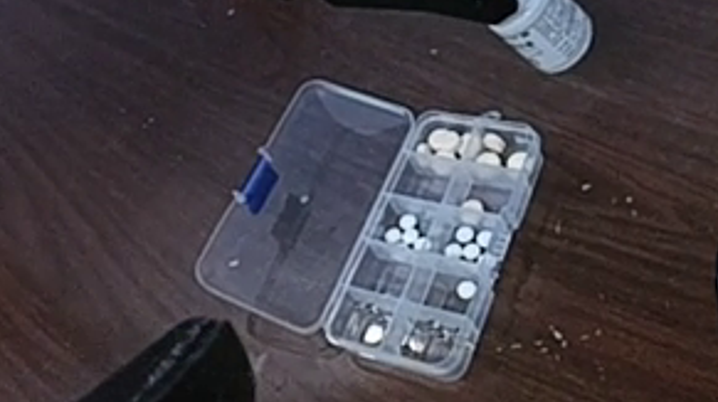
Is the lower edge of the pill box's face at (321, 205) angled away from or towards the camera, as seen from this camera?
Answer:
towards
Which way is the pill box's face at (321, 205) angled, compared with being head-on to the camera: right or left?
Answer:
left
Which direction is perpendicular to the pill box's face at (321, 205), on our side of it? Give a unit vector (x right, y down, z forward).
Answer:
x=-0.41, y=-0.52, z=-0.75
